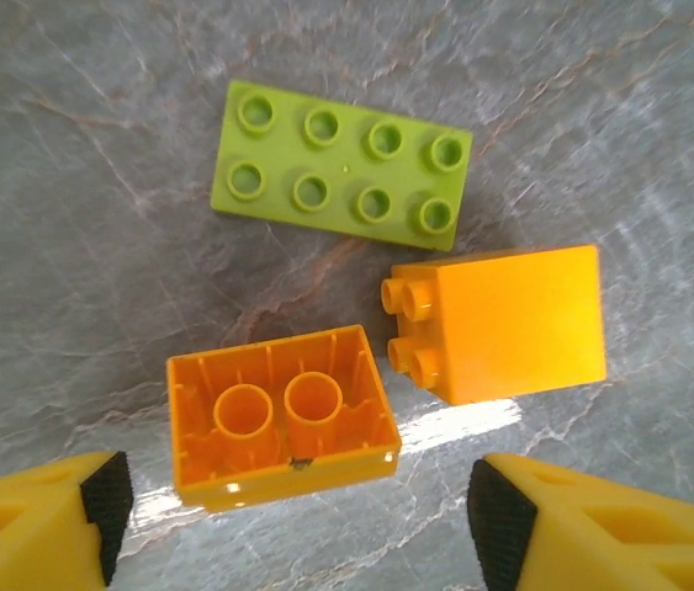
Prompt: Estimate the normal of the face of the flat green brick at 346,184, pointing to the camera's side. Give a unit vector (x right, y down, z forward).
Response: (0.25, 0.07, -0.97)

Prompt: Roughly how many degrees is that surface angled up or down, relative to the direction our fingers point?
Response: 22 deg up

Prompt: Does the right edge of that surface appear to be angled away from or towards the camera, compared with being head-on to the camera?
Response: away

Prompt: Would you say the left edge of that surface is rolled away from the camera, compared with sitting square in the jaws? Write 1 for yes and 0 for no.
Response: 0

